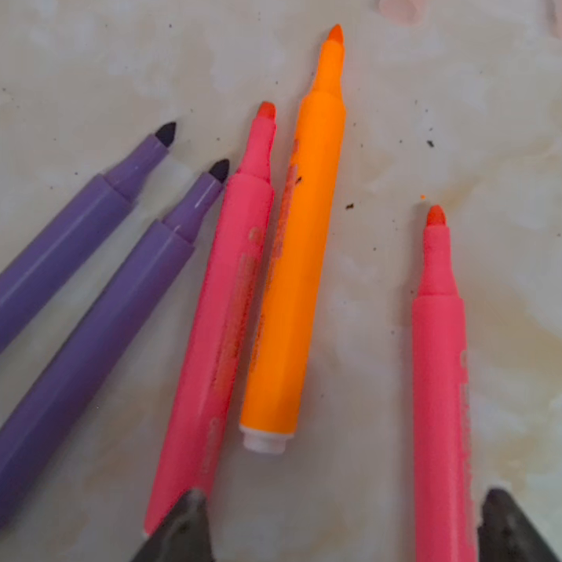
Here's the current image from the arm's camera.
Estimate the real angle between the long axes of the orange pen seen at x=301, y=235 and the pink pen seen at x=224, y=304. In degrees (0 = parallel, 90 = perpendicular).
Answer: 1°.
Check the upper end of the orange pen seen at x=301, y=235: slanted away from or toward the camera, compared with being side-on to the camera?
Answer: Away.
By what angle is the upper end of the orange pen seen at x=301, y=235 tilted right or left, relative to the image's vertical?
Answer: 10° right.
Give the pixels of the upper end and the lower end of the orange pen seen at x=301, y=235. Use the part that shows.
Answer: x=339, y=26 and x=261, y=453
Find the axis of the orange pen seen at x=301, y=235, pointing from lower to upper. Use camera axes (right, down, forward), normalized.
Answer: x=0.19, y=-0.97, z=0.15
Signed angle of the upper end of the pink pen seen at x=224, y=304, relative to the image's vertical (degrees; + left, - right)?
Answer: -13
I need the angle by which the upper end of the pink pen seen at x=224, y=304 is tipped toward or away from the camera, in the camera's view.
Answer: 5° away.
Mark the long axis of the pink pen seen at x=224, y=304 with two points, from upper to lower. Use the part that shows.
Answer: x=270, y=103 and x=171, y=537
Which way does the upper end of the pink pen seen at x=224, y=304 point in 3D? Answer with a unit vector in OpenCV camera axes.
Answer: x=0.20, y=-0.97, z=0.14
